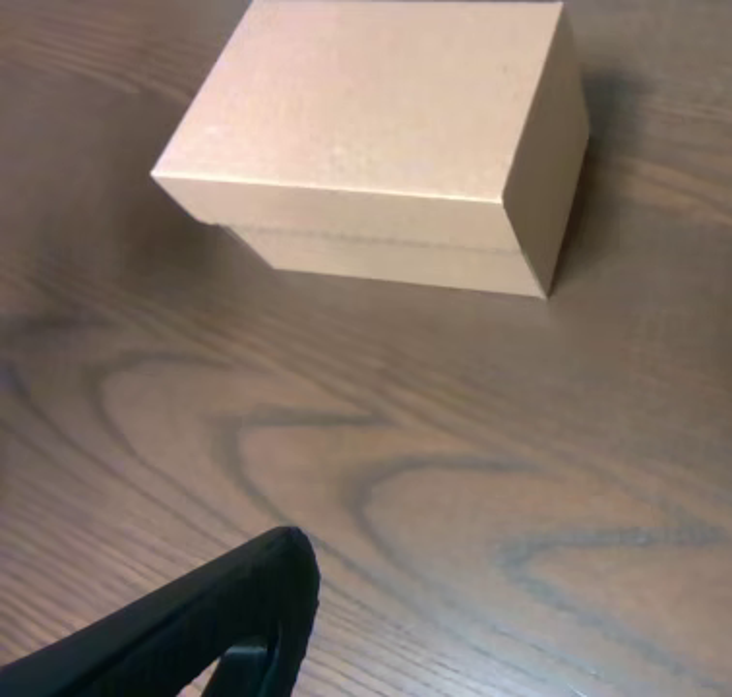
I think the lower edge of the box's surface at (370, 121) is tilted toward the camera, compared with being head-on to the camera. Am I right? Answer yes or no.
Yes.

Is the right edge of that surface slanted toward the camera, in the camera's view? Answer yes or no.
Yes.

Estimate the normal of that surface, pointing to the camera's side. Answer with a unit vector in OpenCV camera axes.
(-0.45, -0.40, -0.80)

